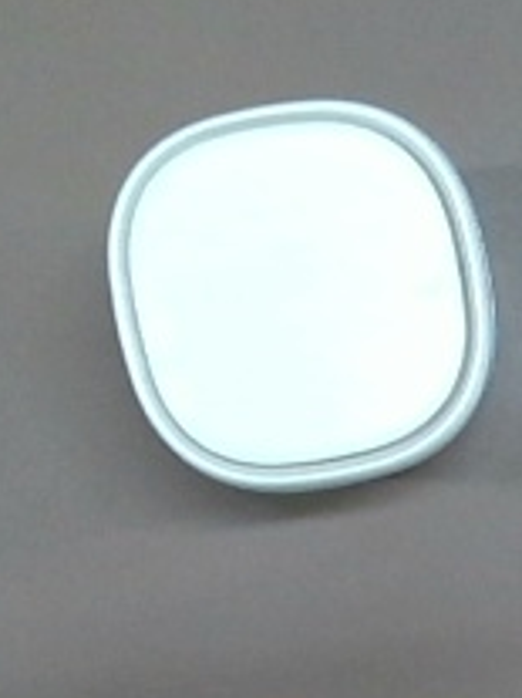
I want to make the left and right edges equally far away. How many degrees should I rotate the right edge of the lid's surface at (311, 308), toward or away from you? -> Turn it away from me by 7°
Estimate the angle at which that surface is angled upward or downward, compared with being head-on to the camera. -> Upward by 8°
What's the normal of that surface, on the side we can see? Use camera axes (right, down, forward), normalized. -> [-0.16, -0.11, -0.98]
